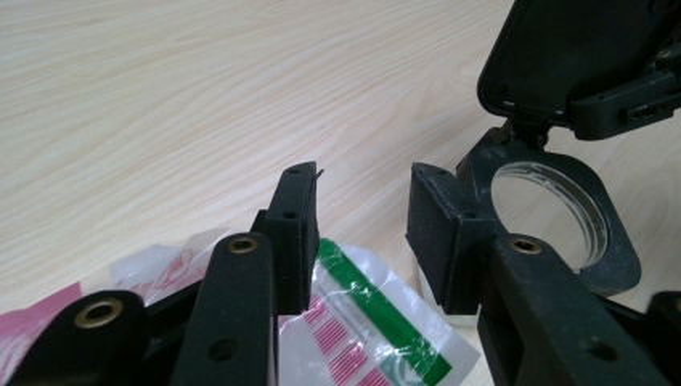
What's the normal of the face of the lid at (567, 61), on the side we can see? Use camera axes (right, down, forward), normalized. (-0.02, 0.66, -0.75)
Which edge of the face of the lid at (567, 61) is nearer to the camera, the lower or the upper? upper
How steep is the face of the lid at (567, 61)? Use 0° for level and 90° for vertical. 75 degrees
